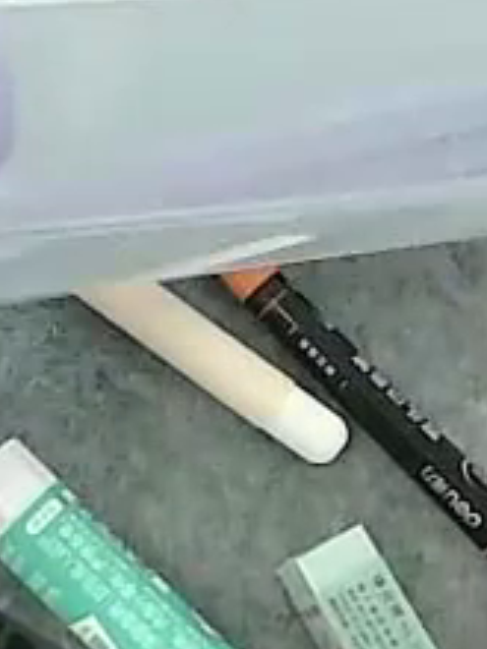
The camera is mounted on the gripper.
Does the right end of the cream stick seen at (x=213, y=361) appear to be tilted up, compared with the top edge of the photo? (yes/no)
no

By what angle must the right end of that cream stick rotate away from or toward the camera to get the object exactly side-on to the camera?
turn it away from the camera by 4°

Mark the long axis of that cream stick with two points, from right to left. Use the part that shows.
(x=341, y=452) and (x=89, y=273)

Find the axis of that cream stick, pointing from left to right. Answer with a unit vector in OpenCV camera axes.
(0.81, 0.58, -0.07)

